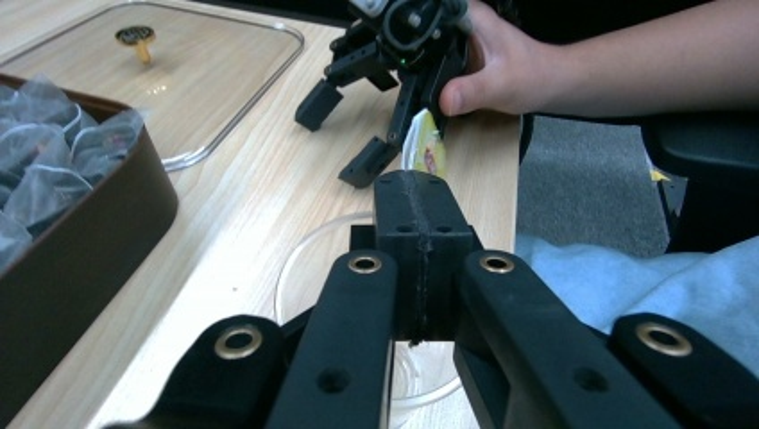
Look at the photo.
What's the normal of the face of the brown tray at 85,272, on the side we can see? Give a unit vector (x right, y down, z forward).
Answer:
x=0.96, y=0.25, z=-0.13
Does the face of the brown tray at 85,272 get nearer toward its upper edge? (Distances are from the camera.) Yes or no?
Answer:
Yes.
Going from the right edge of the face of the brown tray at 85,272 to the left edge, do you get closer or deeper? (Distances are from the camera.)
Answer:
Closer.
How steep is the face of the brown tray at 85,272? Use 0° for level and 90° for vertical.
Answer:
90°.
